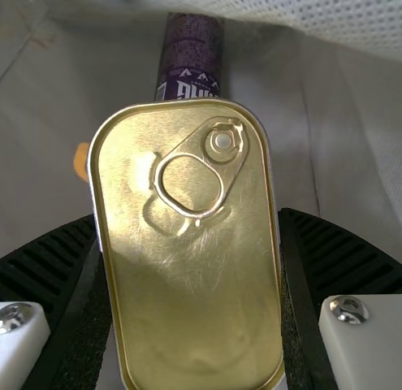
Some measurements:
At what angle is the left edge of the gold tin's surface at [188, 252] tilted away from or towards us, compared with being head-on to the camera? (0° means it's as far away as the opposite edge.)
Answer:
Away by 3°.
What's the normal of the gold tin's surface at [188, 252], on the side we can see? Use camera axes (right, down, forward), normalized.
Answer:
x=-0.01, y=0.03, z=-1.00
